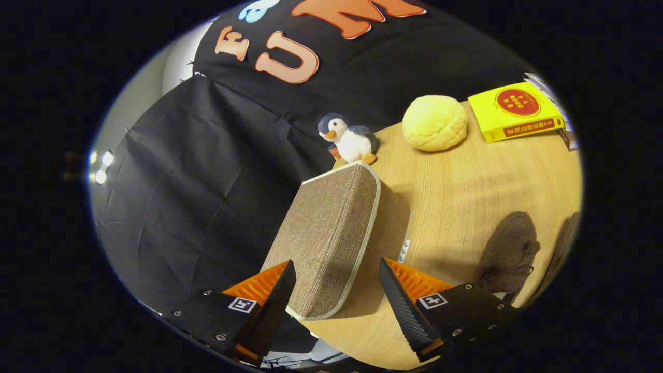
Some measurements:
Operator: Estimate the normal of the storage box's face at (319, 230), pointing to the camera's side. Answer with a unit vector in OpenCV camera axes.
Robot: [-0.72, -0.51, -0.47]
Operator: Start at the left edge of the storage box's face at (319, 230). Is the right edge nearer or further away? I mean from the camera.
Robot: nearer
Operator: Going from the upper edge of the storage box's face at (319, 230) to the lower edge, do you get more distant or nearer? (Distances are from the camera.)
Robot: nearer
